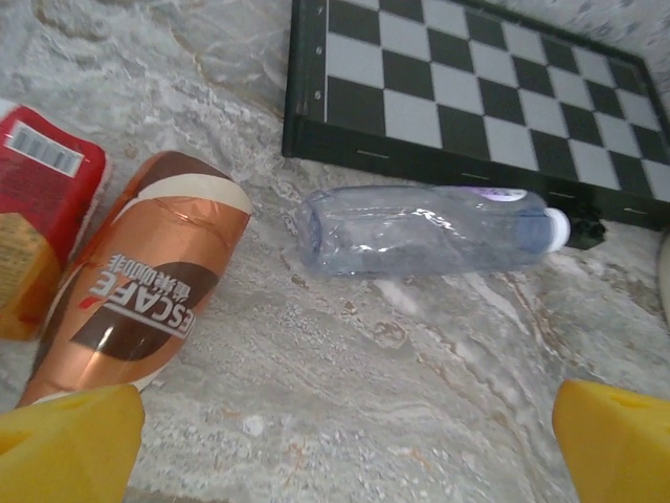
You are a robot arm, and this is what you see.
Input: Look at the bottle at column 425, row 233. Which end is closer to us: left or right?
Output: The left end.
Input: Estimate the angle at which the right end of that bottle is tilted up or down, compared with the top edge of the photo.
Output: 1 deg up.
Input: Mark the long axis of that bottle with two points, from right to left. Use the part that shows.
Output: column 569, row 230 and column 296, row 235
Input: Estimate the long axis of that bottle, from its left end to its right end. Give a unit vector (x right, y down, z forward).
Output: [0.95, -0.03, 0.31]
